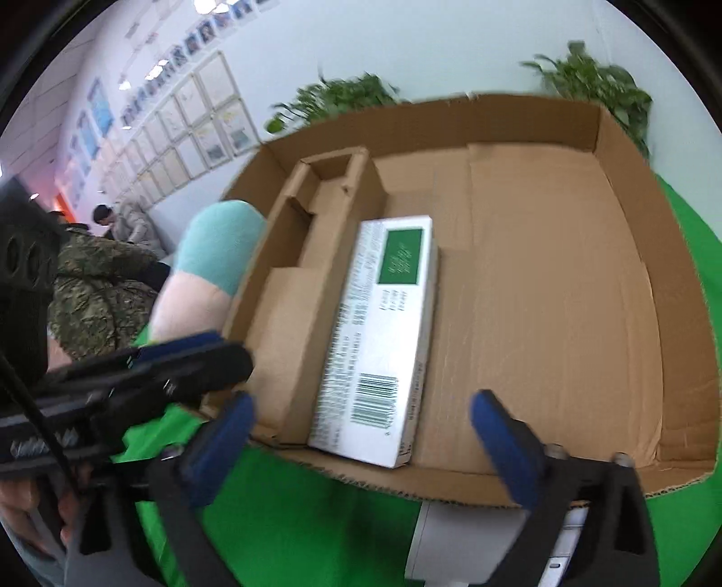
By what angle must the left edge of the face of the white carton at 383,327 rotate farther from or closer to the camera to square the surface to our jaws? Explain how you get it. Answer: Normal (right, down, forward): (-0.39, -0.44, -0.81)
Line between the fingertips: (1.00, 0.00, 0.01)
Result: Turn it closer to the camera by 24 degrees.
